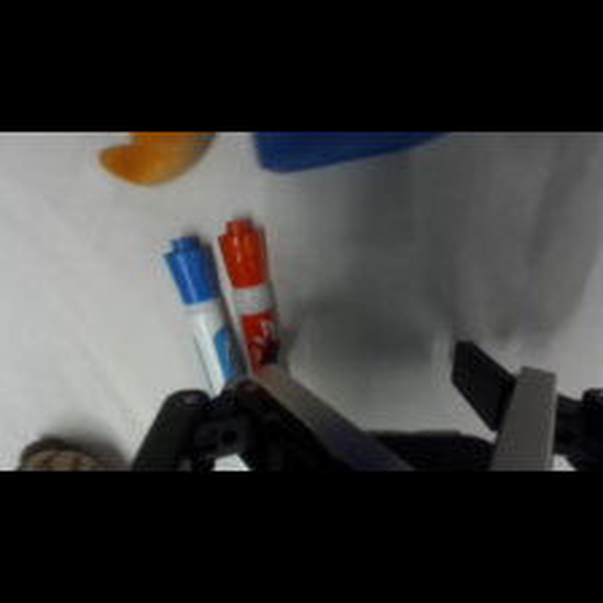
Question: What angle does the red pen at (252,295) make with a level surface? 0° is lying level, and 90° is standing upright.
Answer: 2 deg.

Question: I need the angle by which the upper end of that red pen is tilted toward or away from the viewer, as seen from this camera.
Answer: Toward the viewer by 11 deg.

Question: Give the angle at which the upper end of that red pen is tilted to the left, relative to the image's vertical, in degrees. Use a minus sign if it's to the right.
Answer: 13

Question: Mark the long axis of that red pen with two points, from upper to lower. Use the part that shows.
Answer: (236,221) and (268,367)

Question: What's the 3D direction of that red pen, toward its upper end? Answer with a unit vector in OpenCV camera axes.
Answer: x=-0.18, y=-0.96, z=-0.22

